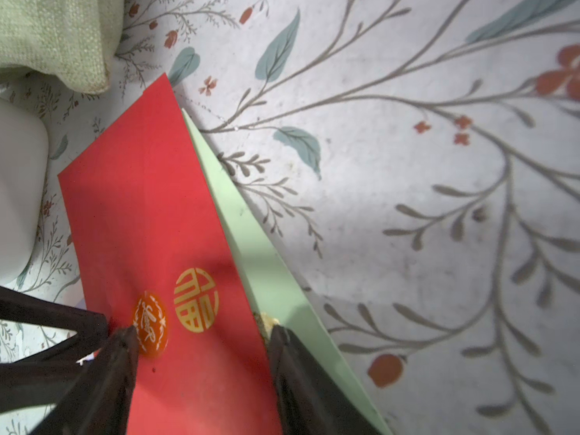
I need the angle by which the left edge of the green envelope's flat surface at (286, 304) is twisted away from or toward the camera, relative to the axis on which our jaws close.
33° away

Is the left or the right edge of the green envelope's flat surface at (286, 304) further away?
left

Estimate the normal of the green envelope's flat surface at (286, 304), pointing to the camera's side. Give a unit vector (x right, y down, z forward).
[-0.26, -0.09, -0.96]

